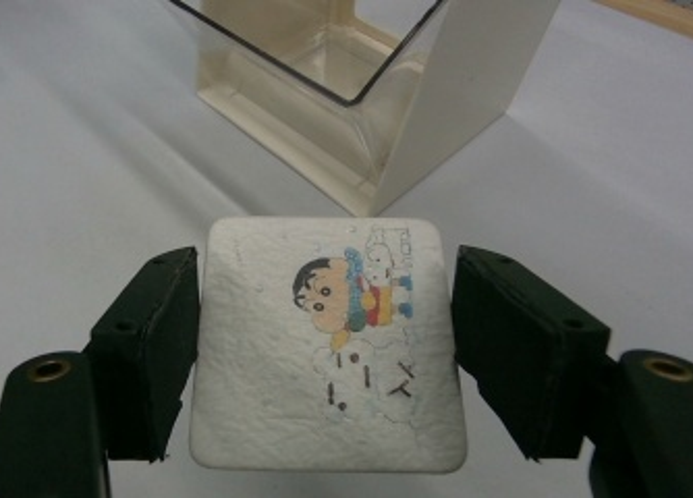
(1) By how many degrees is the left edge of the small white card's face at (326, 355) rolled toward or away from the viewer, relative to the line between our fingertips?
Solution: away from the viewer by 3°
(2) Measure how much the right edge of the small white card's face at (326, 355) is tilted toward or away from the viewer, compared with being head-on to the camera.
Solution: away from the viewer by 2°
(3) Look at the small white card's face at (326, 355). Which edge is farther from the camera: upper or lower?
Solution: the upper edge
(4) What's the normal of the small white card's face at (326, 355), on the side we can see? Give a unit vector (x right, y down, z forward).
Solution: (0.08, -0.39, -0.92)
